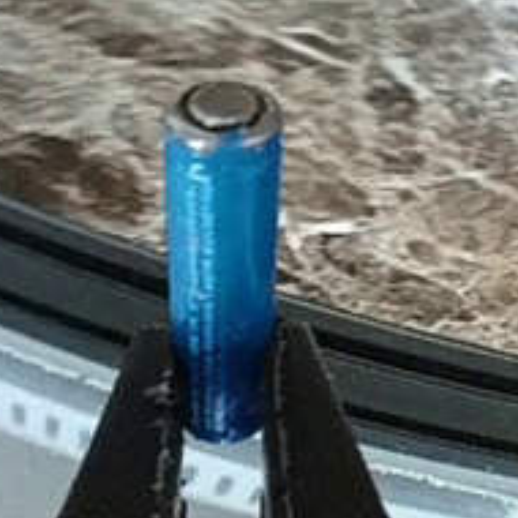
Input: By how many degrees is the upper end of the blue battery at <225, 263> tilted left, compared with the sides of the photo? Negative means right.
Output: 1
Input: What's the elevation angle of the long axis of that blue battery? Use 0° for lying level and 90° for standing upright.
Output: 12 deg
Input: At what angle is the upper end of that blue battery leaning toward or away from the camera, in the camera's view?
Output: toward by 43 deg
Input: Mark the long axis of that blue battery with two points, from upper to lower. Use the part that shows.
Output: <222, 83> and <227, 443>
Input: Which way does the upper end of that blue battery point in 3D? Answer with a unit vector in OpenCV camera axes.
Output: (0.01, -0.76, -0.65)
